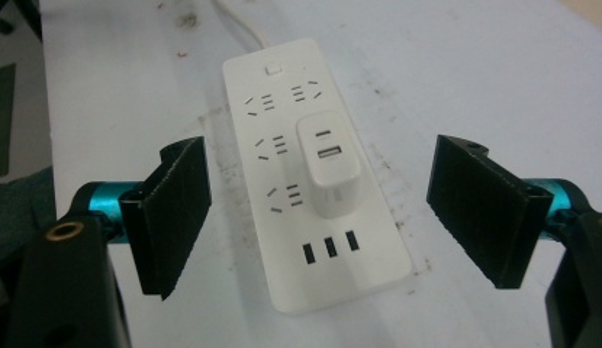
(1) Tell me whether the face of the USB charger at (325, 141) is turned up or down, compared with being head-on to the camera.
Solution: Up
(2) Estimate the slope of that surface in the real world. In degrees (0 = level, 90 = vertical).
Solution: 3 degrees
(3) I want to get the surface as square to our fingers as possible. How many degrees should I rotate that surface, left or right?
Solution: Turn it 14 degrees right
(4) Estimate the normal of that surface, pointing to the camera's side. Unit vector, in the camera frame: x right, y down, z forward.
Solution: x=-0.15, y=-0.44, z=-0.89
